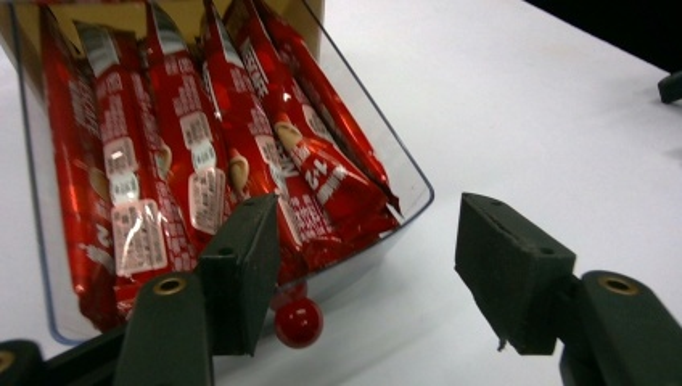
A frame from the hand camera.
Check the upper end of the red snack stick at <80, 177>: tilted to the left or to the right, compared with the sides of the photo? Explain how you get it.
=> Ends: upper <55, 8>; lower <102, 331>
Result: Left
